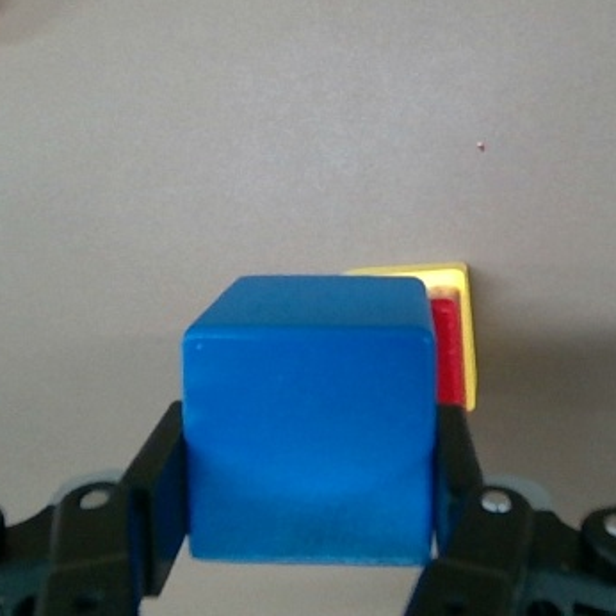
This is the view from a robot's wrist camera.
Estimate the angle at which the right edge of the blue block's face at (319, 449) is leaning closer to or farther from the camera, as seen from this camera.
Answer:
6° closer to the camera
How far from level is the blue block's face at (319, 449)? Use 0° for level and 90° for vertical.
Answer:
9°
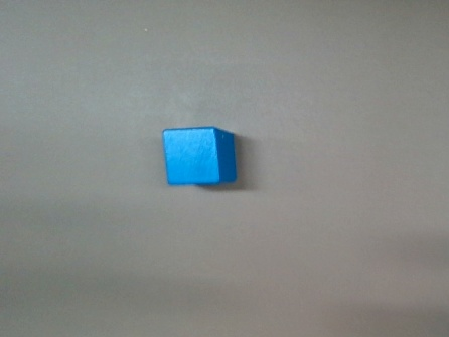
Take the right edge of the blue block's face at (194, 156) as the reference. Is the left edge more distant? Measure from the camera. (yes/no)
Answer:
yes
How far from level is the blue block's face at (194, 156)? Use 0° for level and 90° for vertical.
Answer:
4°
